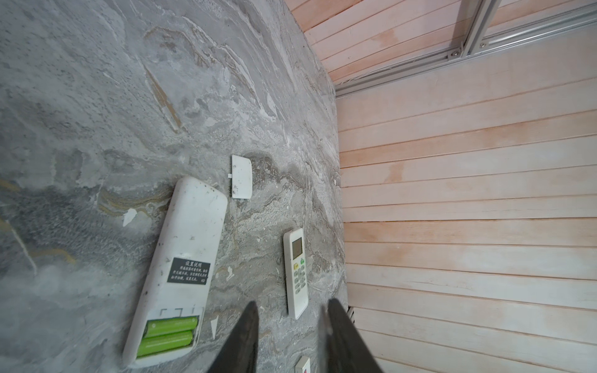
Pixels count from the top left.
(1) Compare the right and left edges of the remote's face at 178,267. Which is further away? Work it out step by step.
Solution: Normal (right, down, forward): [0.90, -0.05, -0.44]
Result: the right edge
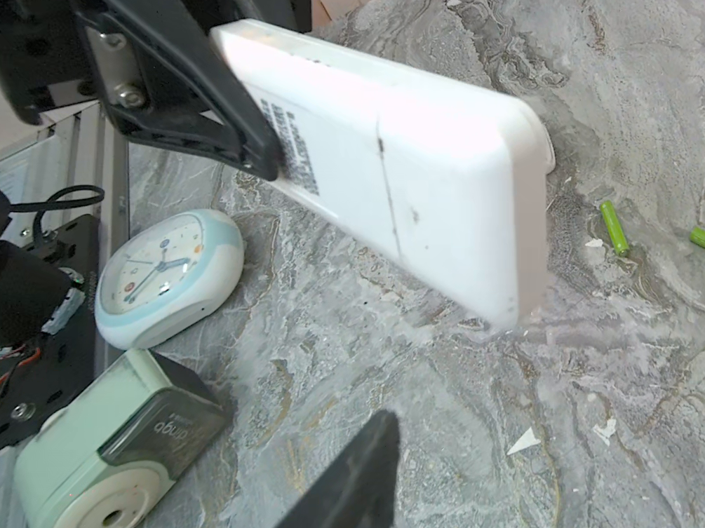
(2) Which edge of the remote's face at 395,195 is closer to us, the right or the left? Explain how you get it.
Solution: Normal (right, down, forward): [-0.78, 0.51, -0.37]
Result: the right edge
